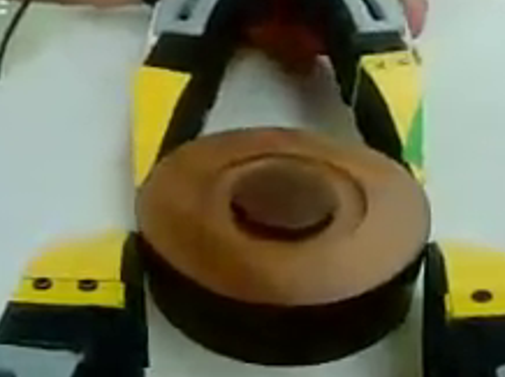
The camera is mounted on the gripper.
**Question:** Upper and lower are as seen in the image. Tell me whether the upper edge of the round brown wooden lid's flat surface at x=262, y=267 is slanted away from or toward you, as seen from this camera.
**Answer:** Away

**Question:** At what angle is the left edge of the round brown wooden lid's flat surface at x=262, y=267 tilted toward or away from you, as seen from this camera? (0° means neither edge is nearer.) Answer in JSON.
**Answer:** {"direction": "away", "degrees": 1}

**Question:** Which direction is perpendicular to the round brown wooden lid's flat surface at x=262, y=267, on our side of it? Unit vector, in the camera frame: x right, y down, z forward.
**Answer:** x=-0.03, y=-0.73, z=-0.68

